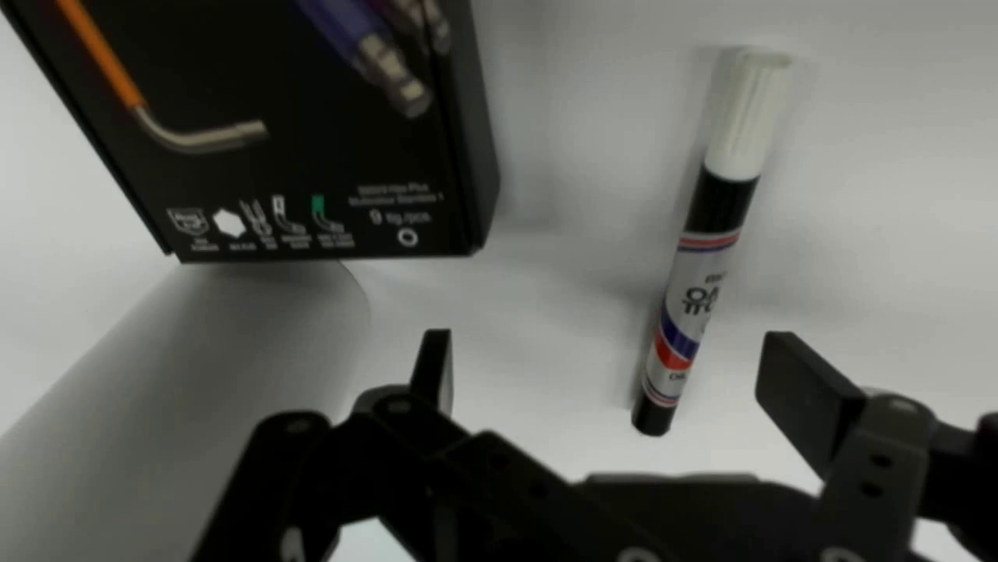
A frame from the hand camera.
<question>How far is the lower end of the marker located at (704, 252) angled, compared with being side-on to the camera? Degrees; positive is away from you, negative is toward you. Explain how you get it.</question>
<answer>Ends: lower (645, 434); upper (769, 51)
Axis, upper to lower (right, down, forward): x=-0.04, y=0.79, z=0.61
Result: 35</answer>
